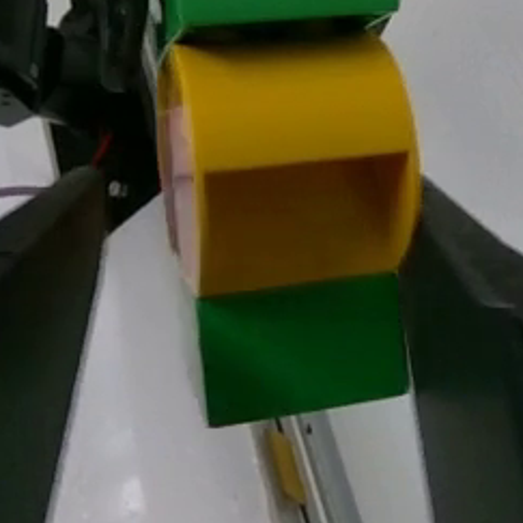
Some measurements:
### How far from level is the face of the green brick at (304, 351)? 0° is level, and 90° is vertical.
60 degrees.

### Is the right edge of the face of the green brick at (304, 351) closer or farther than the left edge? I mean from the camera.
Farther.

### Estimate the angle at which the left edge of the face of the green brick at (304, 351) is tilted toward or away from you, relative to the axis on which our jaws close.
13 degrees toward.

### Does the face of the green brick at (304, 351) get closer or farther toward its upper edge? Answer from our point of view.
Closer.

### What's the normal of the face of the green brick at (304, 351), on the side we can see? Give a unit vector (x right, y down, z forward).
[0.20, 0.34, -0.92]

